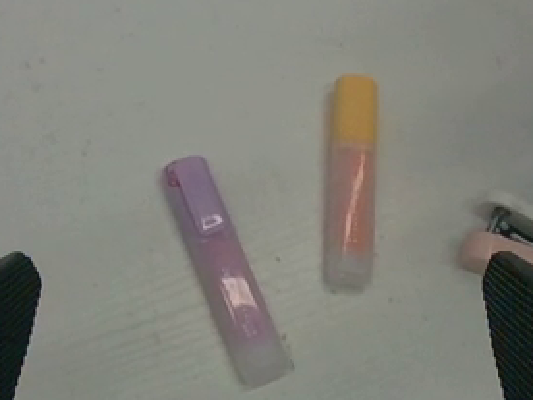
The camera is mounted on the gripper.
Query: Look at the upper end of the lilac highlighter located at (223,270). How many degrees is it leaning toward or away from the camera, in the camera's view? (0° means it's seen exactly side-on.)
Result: Away from the camera by 7°.
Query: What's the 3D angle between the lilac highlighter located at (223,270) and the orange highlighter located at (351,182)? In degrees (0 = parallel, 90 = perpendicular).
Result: 29°.
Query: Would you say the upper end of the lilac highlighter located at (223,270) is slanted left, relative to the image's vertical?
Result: Yes.
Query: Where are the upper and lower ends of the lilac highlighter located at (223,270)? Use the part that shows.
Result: (178,160) and (270,381)
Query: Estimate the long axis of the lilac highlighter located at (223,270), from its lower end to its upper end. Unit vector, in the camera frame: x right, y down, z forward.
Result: [-0.40, -0.90, 0.18]
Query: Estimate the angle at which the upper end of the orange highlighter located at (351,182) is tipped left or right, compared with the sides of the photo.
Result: Right by 3°.
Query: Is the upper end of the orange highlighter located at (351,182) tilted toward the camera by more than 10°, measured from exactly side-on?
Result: No.
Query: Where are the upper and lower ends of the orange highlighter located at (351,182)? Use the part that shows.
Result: (357,76) and (346,288)
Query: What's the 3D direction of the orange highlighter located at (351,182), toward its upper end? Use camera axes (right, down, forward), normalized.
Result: [0.09, -0.95, 0.30]
